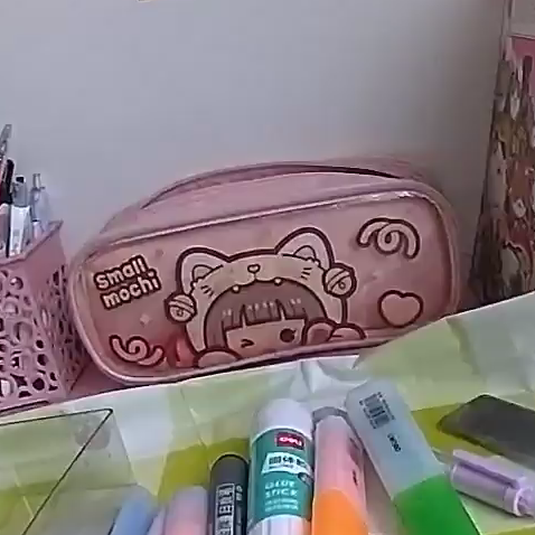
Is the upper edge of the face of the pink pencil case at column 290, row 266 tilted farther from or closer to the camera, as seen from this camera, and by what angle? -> 14 deg closer.
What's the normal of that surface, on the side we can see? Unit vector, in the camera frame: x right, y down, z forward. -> (-0.01, 0.25, -0.97)
